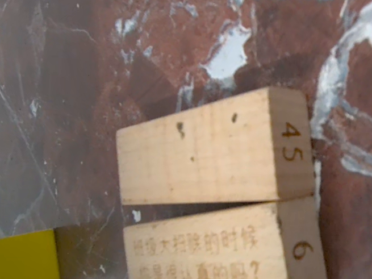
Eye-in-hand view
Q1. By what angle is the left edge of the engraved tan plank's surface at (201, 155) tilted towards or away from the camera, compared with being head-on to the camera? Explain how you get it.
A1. Normal (right, down, forward): (-0.83, 0.03, -0.55)
Result: away by 54 degrees

